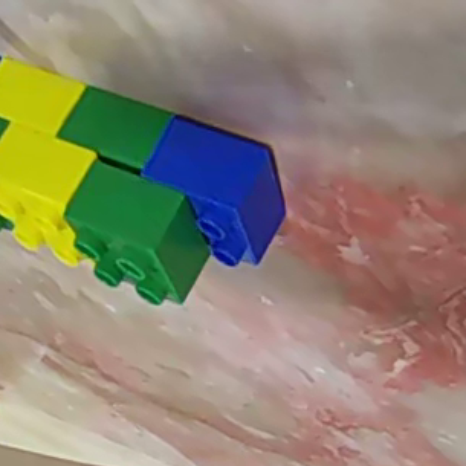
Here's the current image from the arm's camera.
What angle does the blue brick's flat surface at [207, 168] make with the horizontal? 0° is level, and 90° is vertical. 86 deg
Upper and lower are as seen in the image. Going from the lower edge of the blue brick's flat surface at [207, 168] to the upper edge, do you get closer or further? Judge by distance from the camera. further
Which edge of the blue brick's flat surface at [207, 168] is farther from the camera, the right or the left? left
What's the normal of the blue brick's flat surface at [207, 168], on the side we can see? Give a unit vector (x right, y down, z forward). (-0.17, -0.52, -0.84)
